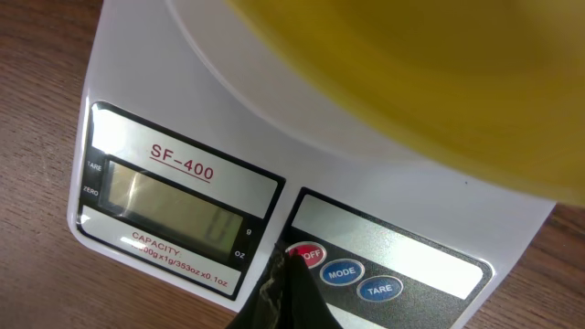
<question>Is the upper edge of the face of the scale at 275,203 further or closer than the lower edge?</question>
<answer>Closer.</answer>
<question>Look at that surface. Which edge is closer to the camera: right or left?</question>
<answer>The right edge.</answer>
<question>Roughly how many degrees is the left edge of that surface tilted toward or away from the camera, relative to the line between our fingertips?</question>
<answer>Away from the camera by 8°.</answer>
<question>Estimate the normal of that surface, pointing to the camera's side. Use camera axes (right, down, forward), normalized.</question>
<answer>[-0.14, 0.29, -0.95]</answer>
